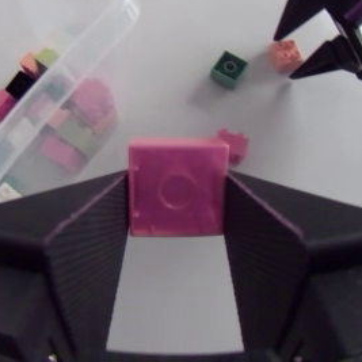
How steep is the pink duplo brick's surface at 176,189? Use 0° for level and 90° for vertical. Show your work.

Normal (right, down, forward): (0.02, 0.31, -0.95)
Up: (0.01, -0.20, -0.98)
Result: 30 degrees

